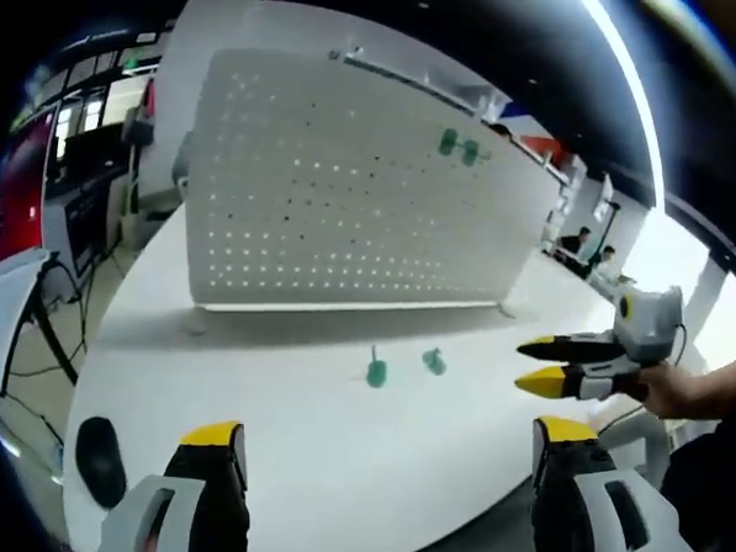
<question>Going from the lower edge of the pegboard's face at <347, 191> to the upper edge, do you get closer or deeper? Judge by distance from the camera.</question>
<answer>Closer.</answer>
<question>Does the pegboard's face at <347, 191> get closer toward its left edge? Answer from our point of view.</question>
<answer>Yes.</answer>
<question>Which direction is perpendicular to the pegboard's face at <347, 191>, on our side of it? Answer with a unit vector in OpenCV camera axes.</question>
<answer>(0.35, 0.53, -0.77)</answer>
